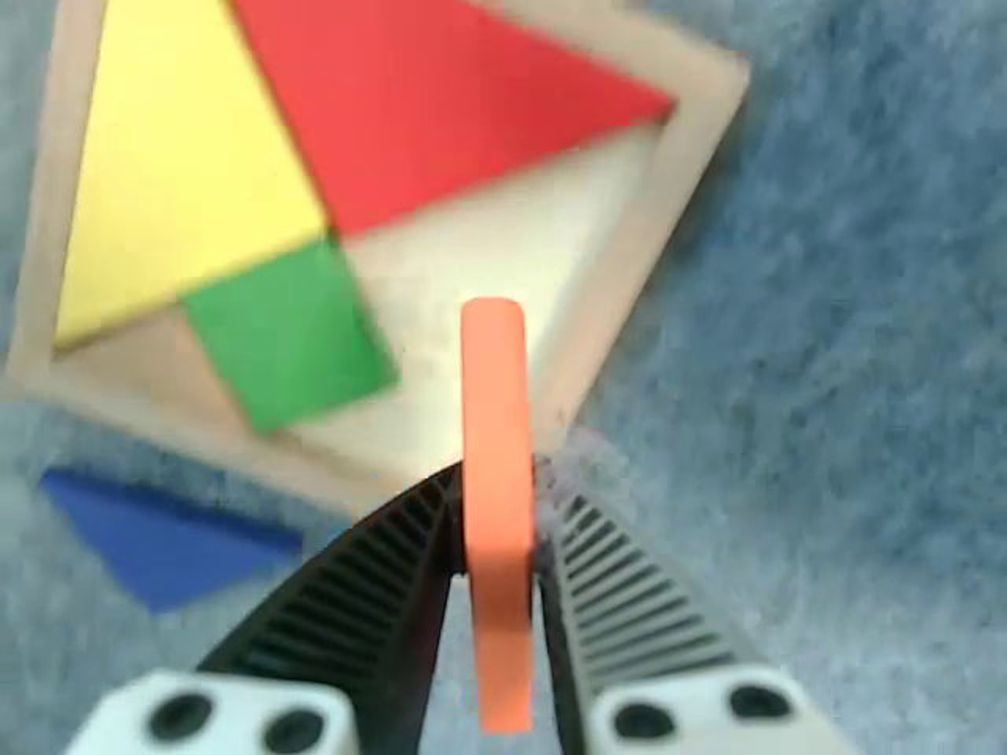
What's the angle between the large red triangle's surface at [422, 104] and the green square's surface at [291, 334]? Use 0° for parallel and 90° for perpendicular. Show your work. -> Normal (right, down, forward): x=-0.07, y=0.39, z=-0.92
Other normal: x=-0.08, y=0.40, z=-0.91
Result: 1°
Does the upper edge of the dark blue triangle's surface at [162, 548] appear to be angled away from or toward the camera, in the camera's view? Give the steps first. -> Normal (right, down, forward): x=-0.04, y=0.41, z=-0.91
Result: Toward
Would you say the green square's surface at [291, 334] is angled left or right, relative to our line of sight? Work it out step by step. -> Normal (right, down, forward): x=-0.08, y=0.40, z=-0.91
Result: Left
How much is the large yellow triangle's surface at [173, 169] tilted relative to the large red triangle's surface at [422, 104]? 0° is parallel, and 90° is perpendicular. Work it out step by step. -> Normal (right, down, forward): x=-0.08, y=0.39, z=-0.92
Other normal: x=-0.07, y=0.39, z=-0.92
Result: 1°
